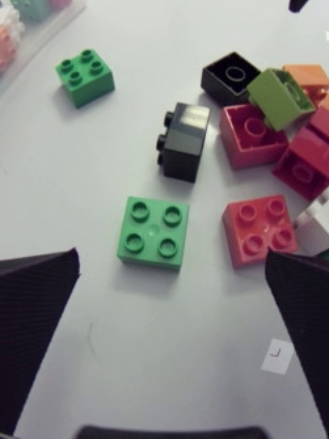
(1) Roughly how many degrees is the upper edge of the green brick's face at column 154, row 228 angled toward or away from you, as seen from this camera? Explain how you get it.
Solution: Normal (right, down, forward): [0.02, -0.29, -0.96]
Result: Away by 15°.
